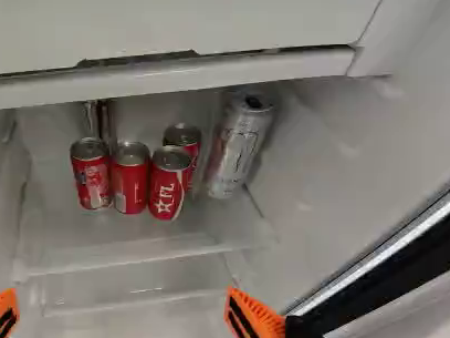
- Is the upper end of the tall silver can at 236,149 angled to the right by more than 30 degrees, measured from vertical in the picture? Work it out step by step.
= Ends: upper 259,90; lower 216,199
Result: No
